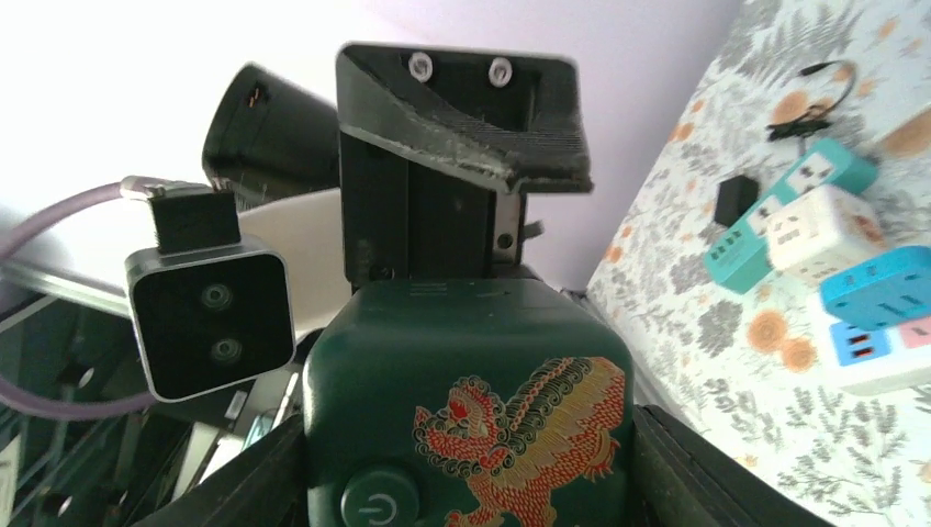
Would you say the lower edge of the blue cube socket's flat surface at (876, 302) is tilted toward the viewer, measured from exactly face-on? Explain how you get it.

Normal (right, down, forward): x=-0.19, y=0.80, z=-0.57
Result: No.

